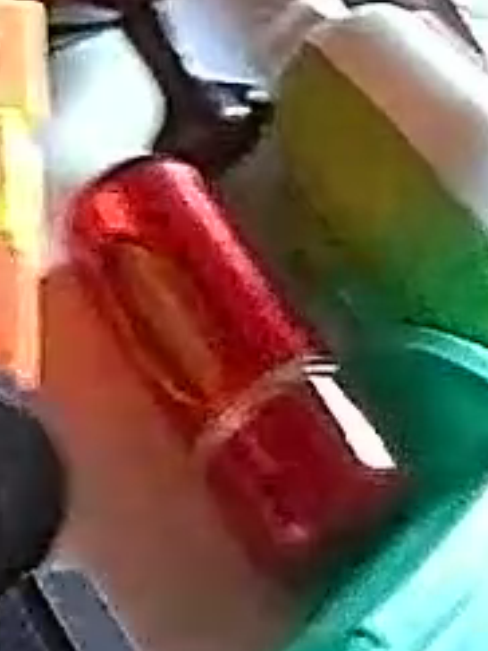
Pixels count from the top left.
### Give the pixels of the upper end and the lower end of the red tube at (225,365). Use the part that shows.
(102,175) and (343,557)

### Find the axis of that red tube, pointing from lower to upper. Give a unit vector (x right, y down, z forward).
[-0.51, -0.75, 0.42]

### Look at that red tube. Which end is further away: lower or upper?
The upper end.

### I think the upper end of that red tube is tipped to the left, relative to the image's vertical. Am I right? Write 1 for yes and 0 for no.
1

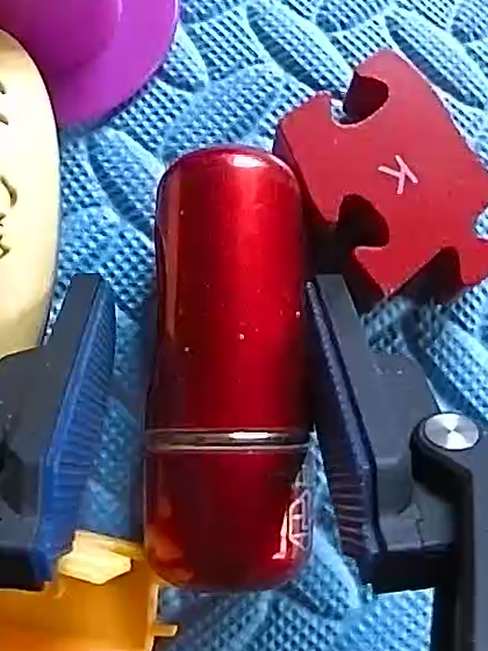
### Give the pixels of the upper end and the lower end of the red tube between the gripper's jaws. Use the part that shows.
(230,145) and (224,591)

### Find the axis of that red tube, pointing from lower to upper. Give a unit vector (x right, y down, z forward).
[0.00, -0.99, 0.13]

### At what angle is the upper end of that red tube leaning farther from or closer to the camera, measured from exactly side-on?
4 degrees farther from the camera.

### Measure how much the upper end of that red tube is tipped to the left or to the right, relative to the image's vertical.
1 degree to the right.

